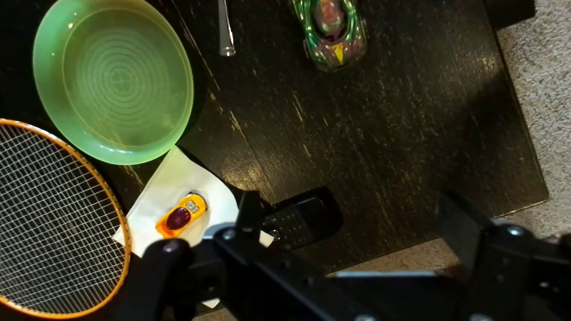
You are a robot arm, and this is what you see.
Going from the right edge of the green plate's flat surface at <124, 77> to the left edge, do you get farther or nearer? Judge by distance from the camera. Farther
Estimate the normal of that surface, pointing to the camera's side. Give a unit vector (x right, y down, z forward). (-0.15, 0.28, -0.95)
